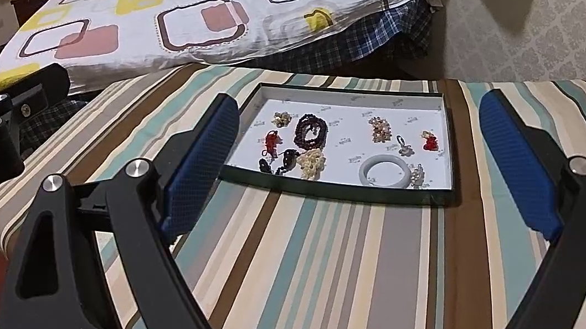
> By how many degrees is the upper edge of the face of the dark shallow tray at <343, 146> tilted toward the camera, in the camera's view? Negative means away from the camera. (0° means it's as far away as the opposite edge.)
-46
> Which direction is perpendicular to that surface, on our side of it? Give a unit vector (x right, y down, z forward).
[-0.14, -0.68, -0.72]
